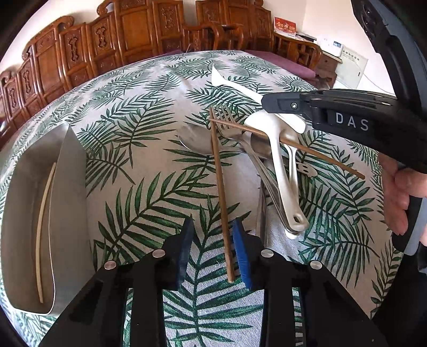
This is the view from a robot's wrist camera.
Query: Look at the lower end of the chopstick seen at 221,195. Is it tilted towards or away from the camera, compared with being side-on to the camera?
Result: towards
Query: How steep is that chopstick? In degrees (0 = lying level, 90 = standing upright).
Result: 2 degrees
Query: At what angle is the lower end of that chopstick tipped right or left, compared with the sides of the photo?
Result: right by 7 degrees
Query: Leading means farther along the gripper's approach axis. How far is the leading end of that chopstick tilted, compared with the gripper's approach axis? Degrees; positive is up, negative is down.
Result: 44
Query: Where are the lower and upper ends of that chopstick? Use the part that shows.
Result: 231,282 and 210,107
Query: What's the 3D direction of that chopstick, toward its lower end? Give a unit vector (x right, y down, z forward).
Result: [0.08, 0.83, -0.56]
